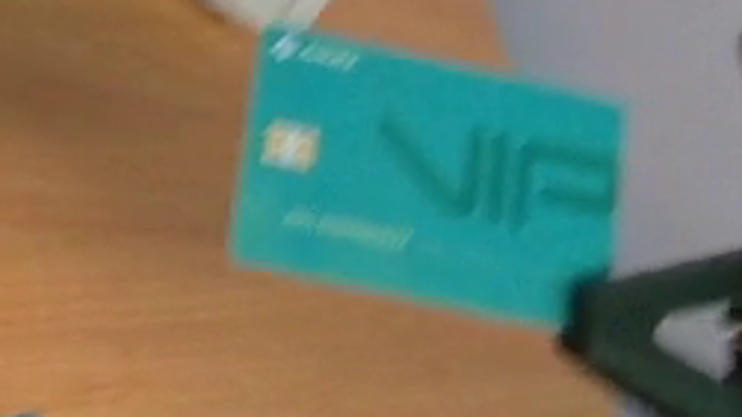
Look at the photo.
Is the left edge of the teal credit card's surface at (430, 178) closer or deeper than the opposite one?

closer

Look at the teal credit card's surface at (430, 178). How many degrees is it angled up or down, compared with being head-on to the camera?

up by 13 degrees

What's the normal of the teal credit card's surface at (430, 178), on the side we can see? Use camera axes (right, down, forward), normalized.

[0.41, -0.18, -0.89]

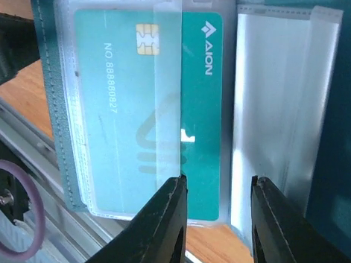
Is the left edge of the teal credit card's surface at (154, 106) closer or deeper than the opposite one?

deeper

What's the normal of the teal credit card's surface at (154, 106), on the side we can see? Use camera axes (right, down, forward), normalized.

[-0.32, 0.39, -0.86]

